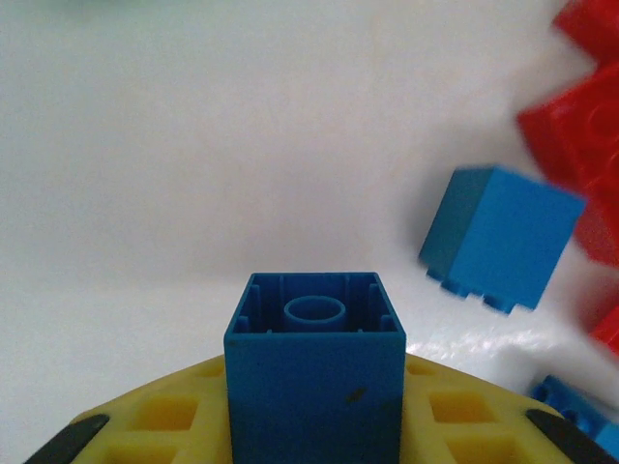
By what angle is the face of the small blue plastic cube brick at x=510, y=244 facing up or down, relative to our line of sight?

down by 11°

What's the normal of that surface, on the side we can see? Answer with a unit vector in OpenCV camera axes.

(0.00, 0.14, -0.99)

